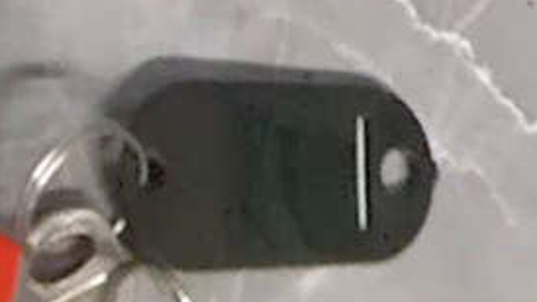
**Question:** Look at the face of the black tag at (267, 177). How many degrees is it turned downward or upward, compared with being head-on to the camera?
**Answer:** 0°

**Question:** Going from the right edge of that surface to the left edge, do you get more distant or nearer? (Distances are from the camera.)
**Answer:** nearer

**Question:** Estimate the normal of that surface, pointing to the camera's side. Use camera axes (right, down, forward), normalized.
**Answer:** [0.49, -0.02, -0.87]

